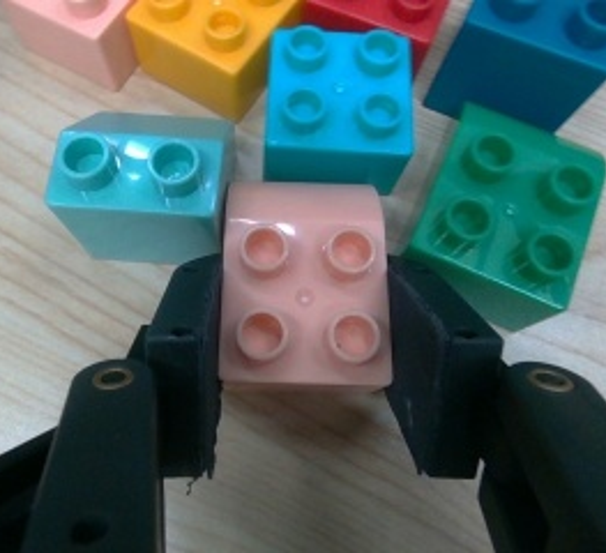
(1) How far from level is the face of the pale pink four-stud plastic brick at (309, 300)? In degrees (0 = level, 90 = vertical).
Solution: 4 deg
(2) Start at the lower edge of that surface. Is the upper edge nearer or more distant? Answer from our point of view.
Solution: more distant
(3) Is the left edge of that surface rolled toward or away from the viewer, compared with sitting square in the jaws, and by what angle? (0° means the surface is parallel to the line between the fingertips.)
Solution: toward the viewer by 3 deg
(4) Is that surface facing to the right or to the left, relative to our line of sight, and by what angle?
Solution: to the right by 10 deg
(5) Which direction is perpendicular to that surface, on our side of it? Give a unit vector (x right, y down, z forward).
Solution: (0.16, -0.26, -0.95)
